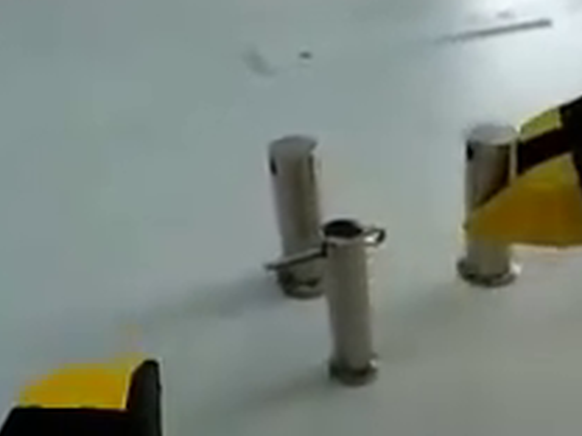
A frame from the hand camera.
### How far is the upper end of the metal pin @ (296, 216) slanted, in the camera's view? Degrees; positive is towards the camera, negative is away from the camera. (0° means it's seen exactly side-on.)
34

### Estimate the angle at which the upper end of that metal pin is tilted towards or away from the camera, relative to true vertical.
Away by 2 deg

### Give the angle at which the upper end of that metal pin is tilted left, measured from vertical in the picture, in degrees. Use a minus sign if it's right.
3

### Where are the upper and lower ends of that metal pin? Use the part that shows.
(293, 135) and (302, 298)

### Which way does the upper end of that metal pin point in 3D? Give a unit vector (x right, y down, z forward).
(-0.04, -0.83, -0.55)

